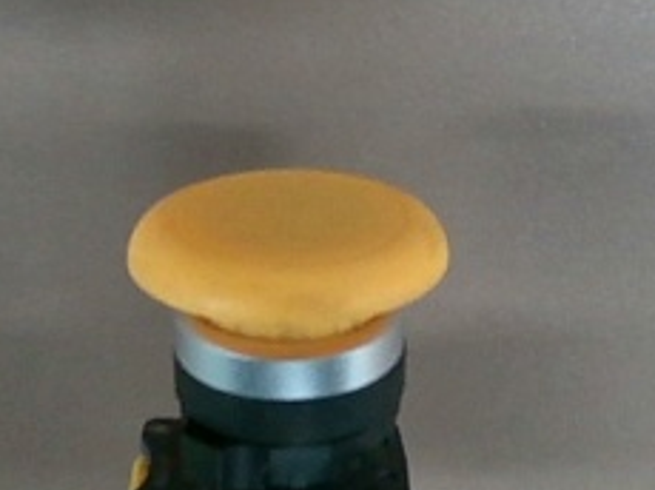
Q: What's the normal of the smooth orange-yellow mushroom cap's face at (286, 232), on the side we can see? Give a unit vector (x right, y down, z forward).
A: x=0.00, y=-0.86, z=-0.51
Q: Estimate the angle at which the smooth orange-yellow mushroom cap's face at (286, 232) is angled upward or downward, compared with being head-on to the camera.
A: up by 60 degrees
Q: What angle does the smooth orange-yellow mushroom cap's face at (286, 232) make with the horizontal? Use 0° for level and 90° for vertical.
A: 77 degrees
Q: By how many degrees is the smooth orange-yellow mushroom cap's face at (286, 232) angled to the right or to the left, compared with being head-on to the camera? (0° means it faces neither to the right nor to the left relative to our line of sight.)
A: left by 2 degrees
